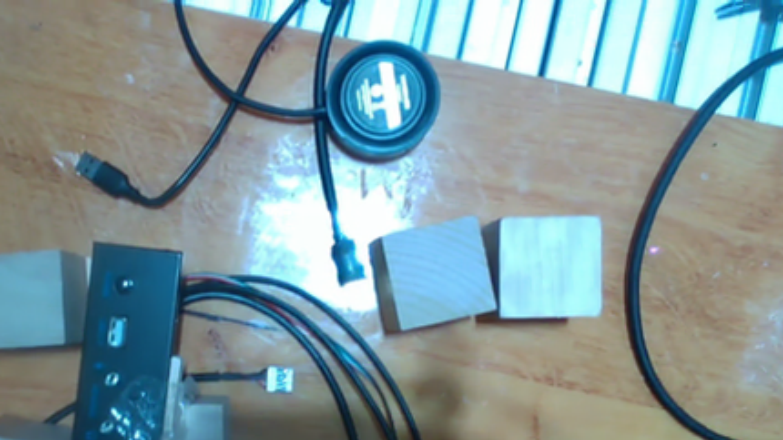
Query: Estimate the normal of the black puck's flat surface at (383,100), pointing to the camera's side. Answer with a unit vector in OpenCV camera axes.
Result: (0.16, -0.13, -0.98)
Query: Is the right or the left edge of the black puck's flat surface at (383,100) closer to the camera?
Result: left
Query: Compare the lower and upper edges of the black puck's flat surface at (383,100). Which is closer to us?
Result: lower
